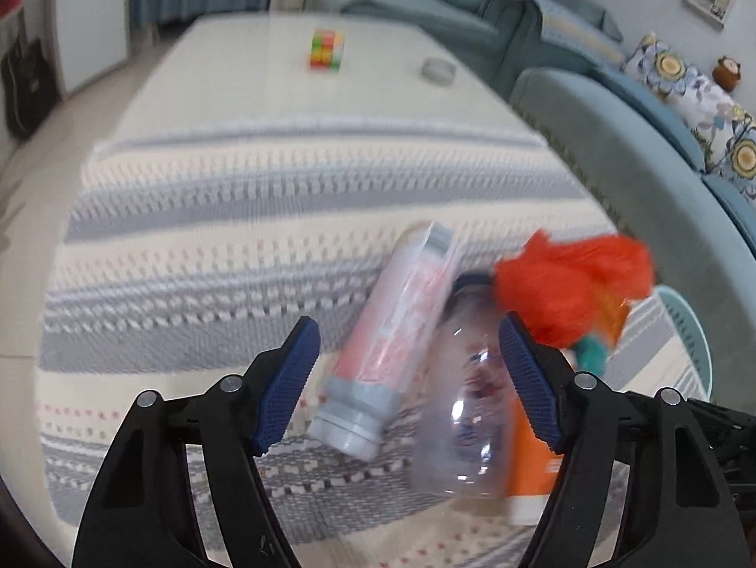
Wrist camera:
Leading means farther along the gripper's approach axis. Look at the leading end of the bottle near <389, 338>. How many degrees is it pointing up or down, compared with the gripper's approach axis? Up by 32°.
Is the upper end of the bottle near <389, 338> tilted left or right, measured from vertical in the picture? Right.
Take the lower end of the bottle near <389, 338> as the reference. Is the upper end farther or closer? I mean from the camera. Farther.
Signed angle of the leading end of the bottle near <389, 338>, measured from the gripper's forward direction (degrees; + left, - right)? -22
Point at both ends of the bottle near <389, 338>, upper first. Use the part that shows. <437, 223> and <340, 451>
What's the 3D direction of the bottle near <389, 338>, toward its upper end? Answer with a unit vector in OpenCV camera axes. [0.39, -0.78, 0.50]
